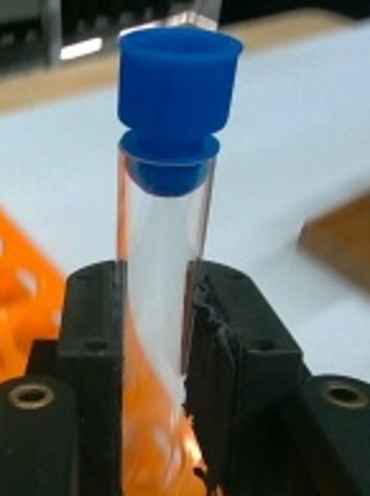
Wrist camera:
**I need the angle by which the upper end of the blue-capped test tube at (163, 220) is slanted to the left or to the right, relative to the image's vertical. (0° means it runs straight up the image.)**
right by 4 deg

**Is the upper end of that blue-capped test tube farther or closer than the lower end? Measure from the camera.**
closer

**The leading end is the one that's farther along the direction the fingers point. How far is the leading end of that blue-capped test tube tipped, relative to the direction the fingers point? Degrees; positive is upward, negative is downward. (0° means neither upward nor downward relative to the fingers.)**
-68

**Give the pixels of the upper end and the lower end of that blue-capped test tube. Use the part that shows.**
(175, 28) and (152, 398)

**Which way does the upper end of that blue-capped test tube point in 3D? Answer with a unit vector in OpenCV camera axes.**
x=0.07, y=-0.82, z=-0.56

